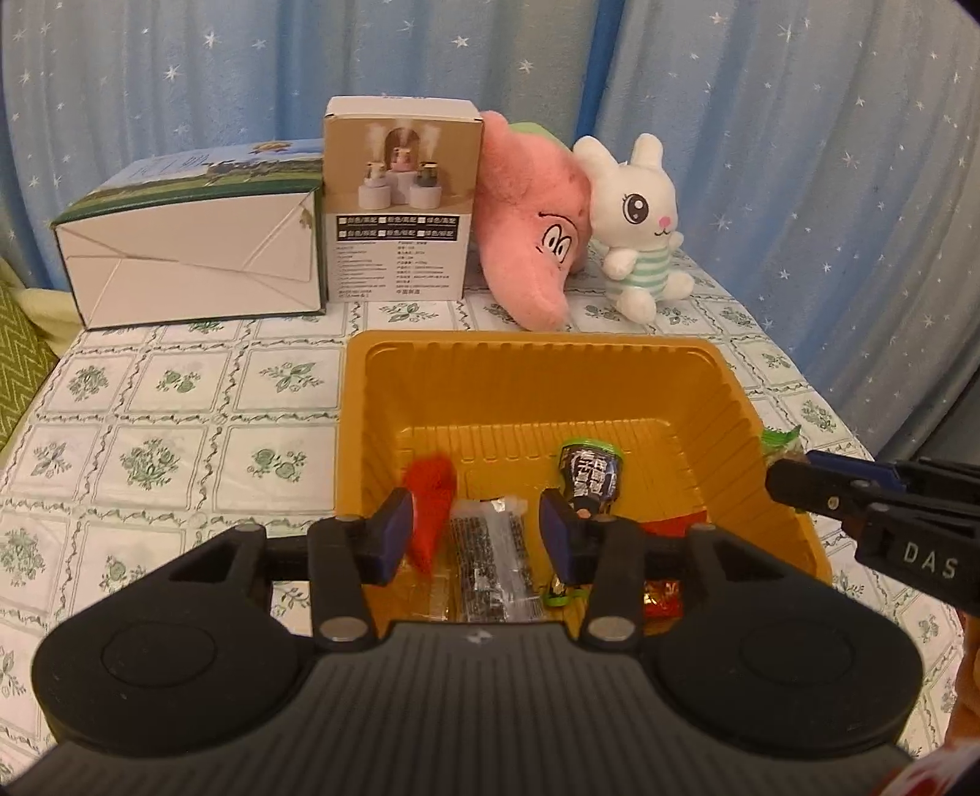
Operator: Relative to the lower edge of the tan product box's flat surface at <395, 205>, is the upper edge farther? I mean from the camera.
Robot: no
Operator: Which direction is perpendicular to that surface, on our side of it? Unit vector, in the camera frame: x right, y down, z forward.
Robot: [0.22, 0.68, -0.70]
